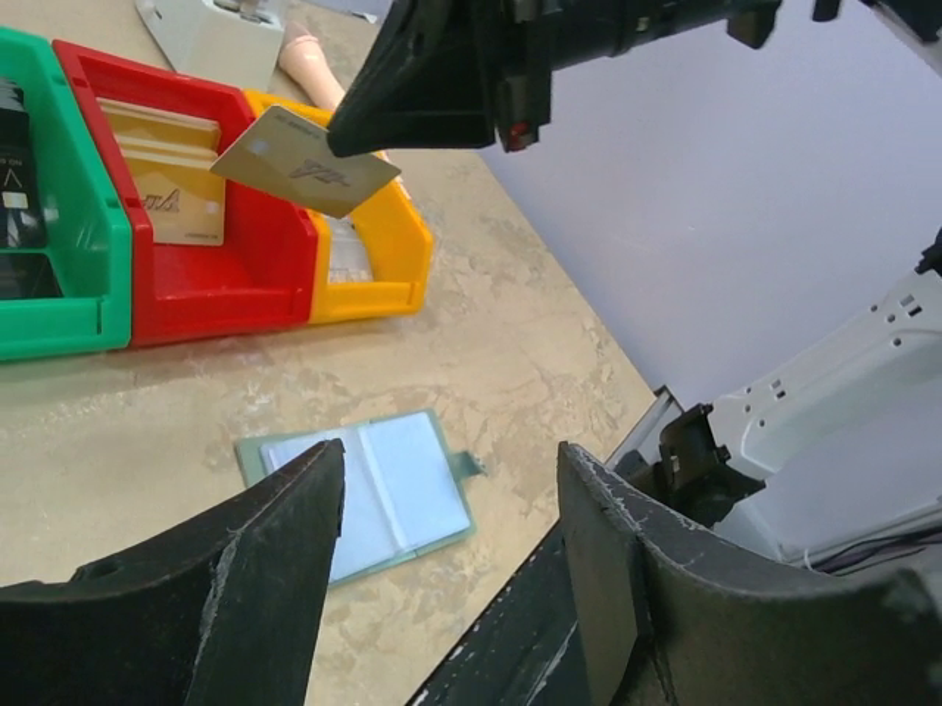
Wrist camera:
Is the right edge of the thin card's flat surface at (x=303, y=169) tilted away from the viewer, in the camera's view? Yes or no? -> yes
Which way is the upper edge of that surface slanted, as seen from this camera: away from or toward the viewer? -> toward
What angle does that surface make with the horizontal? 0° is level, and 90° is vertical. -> 83°
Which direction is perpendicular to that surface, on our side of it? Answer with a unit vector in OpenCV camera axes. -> (0.28, 0.91, -0.31)
